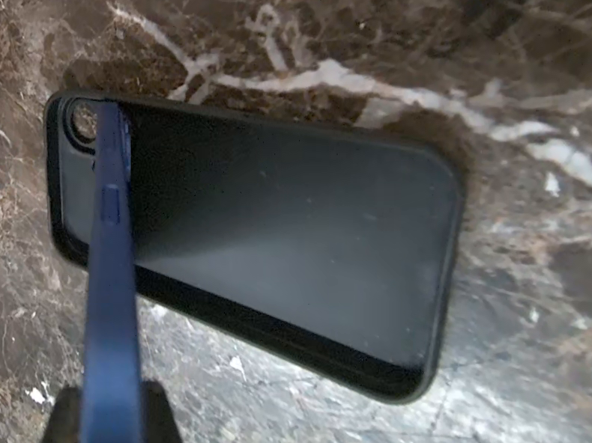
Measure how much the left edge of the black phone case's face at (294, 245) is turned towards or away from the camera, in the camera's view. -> 20 deg away.
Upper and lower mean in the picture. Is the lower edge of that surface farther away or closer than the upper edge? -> Farther away.
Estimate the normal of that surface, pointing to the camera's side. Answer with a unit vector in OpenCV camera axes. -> [-0.32, 0.30, -0.90]
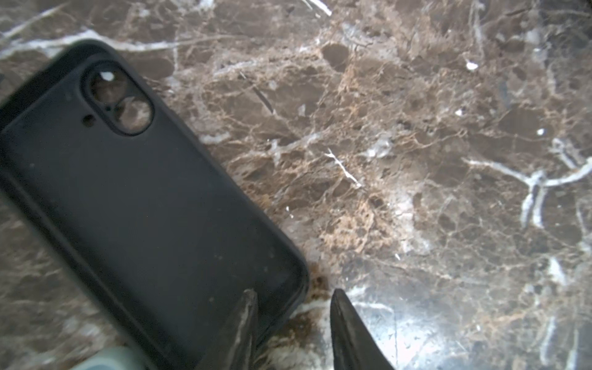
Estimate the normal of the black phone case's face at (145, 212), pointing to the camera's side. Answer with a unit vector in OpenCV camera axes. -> [0.13, -0.12, -0.98]
